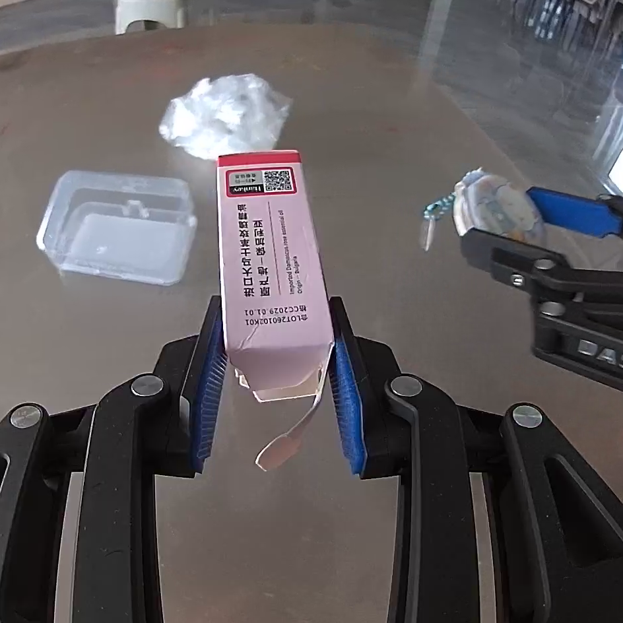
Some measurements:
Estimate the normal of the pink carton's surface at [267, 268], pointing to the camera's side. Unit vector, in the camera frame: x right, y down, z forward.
(0.13, -0.41, -0.90)
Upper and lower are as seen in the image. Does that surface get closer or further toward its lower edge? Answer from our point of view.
closer
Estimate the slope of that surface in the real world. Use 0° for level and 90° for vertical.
7 degrees
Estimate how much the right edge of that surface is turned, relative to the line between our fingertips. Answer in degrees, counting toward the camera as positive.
-2
